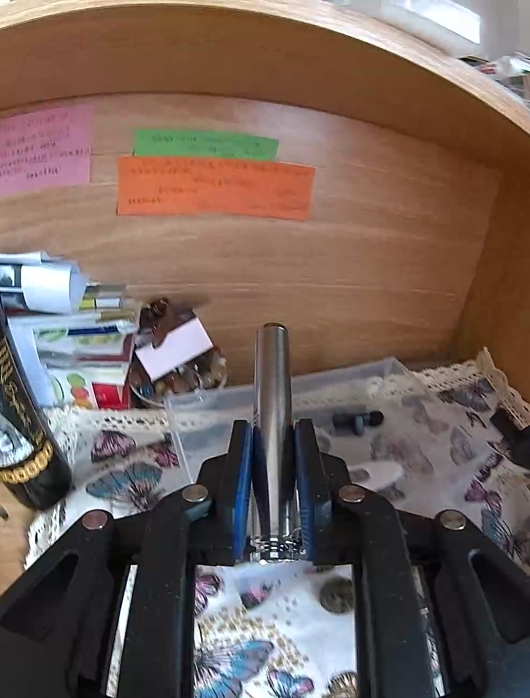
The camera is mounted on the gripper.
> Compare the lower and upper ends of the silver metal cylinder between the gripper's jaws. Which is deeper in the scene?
upper
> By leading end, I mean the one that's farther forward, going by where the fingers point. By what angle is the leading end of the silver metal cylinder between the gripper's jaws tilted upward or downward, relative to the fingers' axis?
30° up
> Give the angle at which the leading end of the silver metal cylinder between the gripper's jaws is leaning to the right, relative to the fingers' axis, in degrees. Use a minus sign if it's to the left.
-1
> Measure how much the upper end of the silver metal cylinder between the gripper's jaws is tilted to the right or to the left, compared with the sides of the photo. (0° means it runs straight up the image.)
1° left
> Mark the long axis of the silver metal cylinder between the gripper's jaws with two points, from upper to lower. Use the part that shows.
(x=271, y=323) and (x=276, y=560)
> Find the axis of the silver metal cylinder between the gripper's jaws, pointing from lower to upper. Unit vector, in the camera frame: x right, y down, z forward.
[0.00, -0.71, 0.70]
